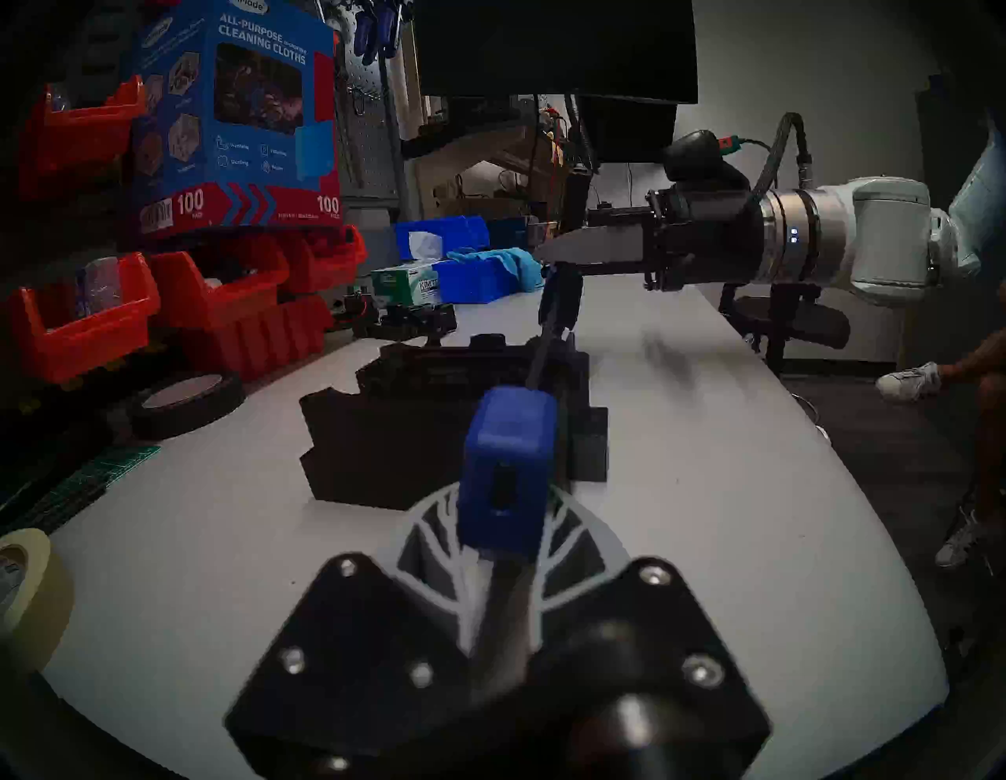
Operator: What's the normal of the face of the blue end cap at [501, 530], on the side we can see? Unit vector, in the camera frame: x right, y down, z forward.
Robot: [-0.09, 0.19, -0.98]
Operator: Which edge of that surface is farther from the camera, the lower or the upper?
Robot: lower
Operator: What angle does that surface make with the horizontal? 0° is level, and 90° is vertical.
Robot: 77°
